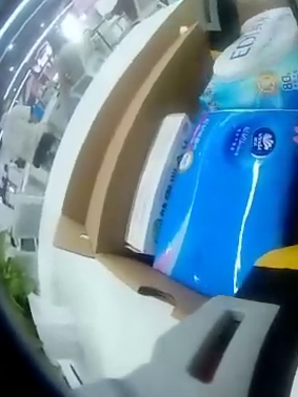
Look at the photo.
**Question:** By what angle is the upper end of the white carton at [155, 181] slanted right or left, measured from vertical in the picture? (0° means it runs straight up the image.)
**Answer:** right by 19°

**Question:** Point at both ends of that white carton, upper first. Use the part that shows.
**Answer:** [184, 114] and [136, 251]

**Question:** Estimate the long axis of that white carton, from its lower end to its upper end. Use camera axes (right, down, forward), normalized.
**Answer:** x=0.36, y=-0.93, z=0.04

